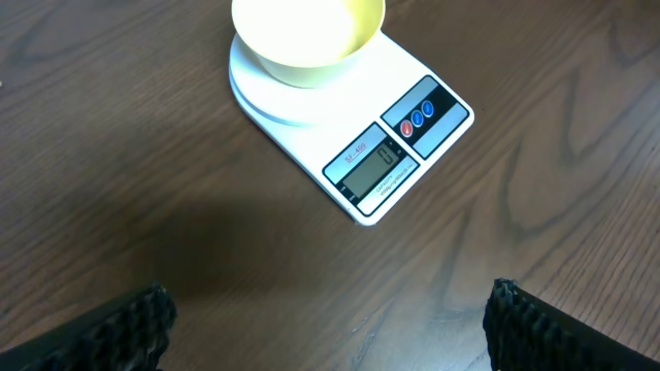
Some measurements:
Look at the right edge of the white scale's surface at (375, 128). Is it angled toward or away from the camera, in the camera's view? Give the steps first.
Normal (right, down, forward): x=0.10, y=-0.26, z=-0.96
Result: Away.
